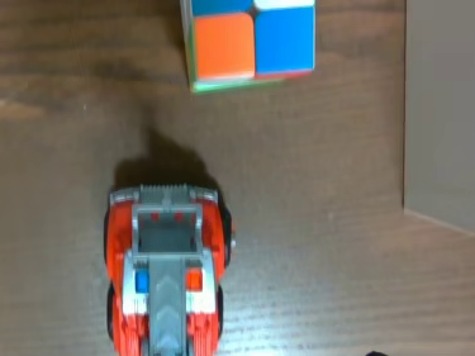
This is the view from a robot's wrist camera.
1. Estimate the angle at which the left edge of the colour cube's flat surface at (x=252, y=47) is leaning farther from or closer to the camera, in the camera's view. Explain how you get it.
Normal (right, down, forward): x=0.19, y=0.13, z=-0.97
Result: closer to the camera by 13°
